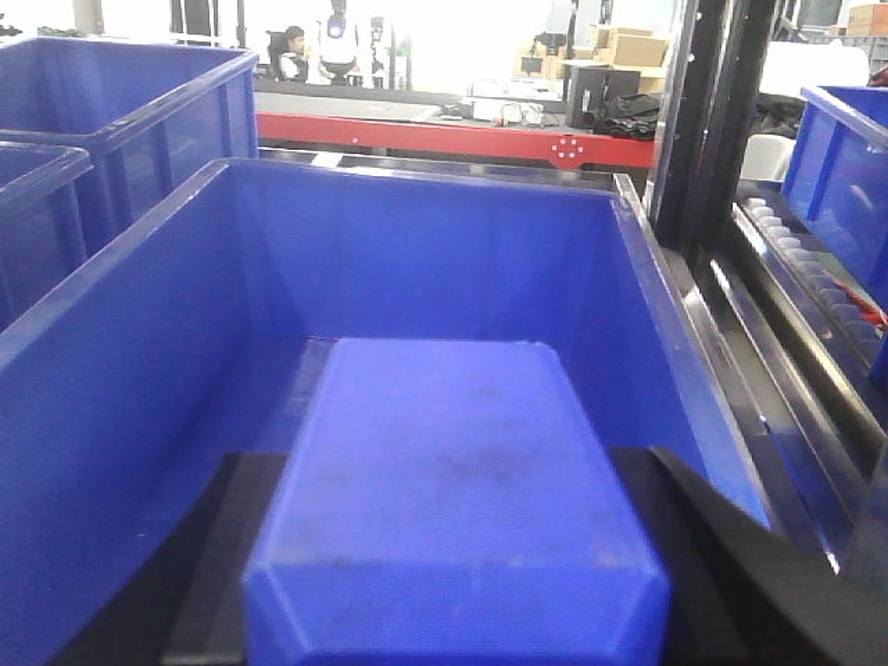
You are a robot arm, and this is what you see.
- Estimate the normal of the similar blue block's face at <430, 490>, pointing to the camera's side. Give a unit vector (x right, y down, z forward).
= [0.04, -0.91, -0.41]
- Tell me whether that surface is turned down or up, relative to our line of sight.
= Up
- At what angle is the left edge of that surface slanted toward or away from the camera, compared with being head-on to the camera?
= Toward the camera by 3 deg
